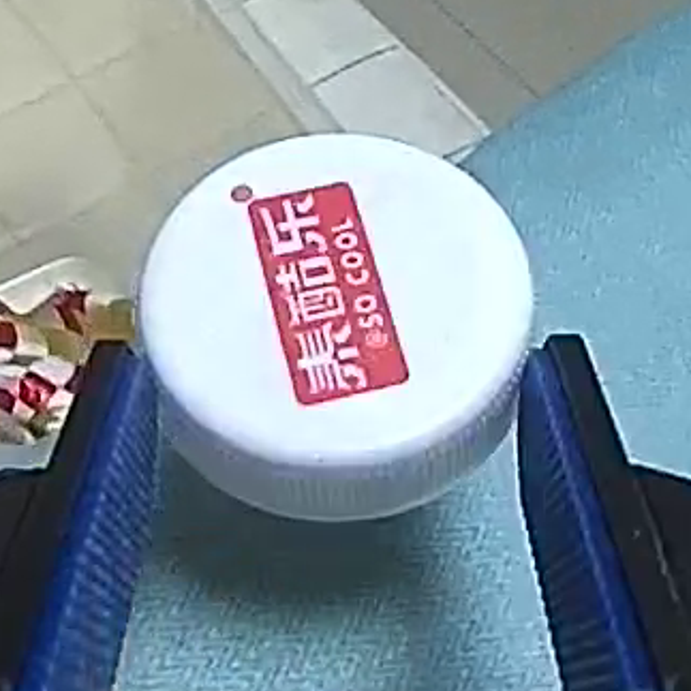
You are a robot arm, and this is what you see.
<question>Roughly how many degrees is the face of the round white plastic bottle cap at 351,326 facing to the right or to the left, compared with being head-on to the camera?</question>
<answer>3° to the left.</answer>
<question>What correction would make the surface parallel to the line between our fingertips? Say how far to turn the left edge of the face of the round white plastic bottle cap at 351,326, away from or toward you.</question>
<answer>Turn it 3° toward me.</answer>
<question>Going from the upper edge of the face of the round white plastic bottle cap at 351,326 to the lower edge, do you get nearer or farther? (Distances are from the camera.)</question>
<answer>Nearer.</answer>
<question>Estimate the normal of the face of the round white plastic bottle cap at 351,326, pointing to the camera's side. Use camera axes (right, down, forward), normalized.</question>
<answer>x=-0.04, y=-0.45, z=-0.89</answer>
